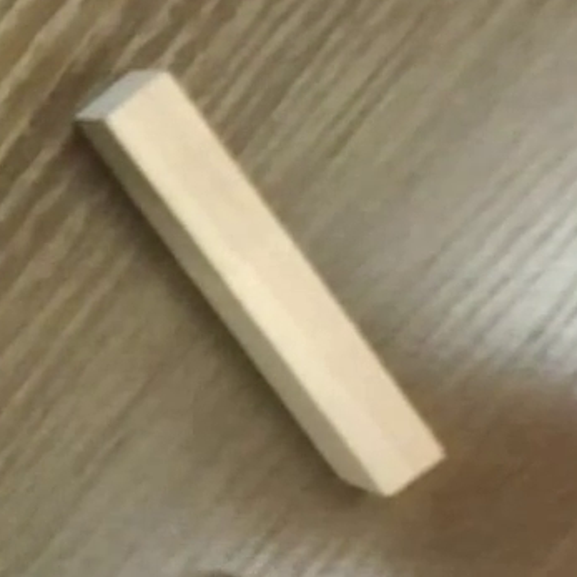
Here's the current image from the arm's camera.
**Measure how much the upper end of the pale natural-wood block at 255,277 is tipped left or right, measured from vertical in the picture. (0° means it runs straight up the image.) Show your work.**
Ends: upper 118,81; lower 403,488
Result: Left by 35 degrees

